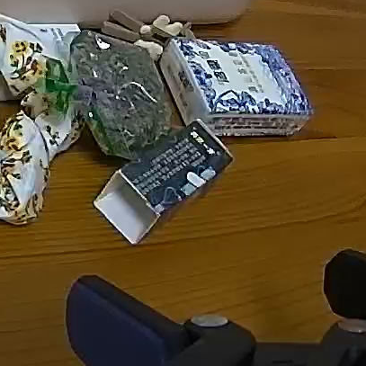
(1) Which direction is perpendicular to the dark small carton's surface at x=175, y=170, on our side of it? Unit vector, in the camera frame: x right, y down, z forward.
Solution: [0.42, -0.56, -0.71]
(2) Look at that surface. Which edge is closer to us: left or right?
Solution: left
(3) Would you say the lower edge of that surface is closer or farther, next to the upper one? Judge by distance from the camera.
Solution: closer
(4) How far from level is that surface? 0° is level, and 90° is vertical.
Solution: 3 degrees
